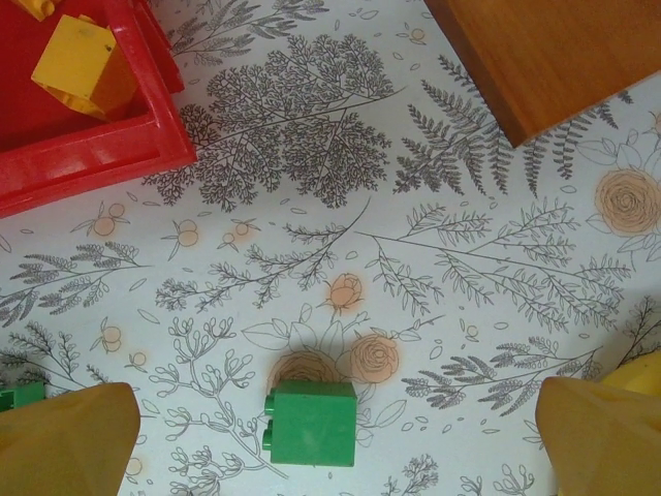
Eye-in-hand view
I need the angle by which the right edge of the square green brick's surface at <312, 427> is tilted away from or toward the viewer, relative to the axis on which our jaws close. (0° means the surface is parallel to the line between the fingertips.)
2° away
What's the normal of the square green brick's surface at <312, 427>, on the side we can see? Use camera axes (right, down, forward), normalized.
[0.02, -0.12, -0.99]
